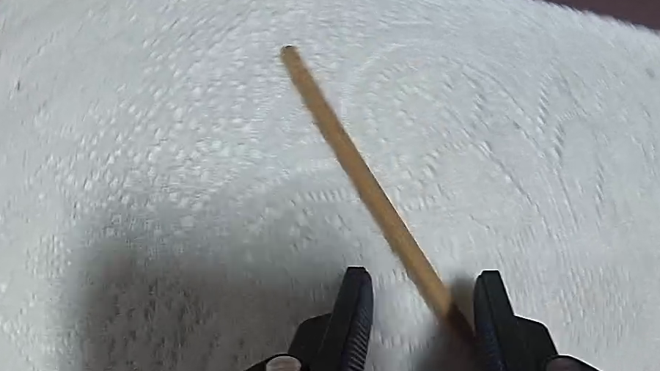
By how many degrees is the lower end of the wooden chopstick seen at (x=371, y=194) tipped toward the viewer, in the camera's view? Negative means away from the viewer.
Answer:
22
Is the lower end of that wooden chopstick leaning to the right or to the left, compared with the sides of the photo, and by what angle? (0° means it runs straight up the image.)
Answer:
32 deg right
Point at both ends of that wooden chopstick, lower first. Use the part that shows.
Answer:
(x=464, y=338) and (x=284, y=47)
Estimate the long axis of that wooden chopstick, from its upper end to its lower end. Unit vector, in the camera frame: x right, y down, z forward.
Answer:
[0.46, 0.80, -0.38]
